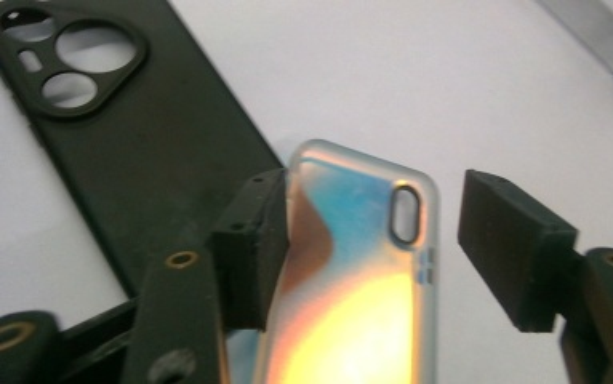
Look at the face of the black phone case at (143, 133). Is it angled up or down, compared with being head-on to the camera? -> up
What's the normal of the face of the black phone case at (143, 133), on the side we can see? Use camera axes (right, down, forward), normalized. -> [0.21, -0.37, -0.90]
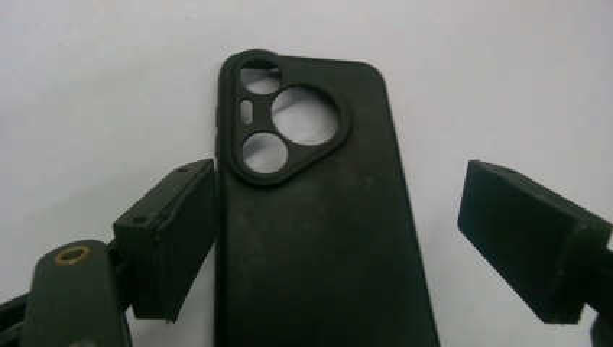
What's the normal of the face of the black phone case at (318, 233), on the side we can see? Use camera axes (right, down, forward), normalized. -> [0.18, -0.35, -0.92]
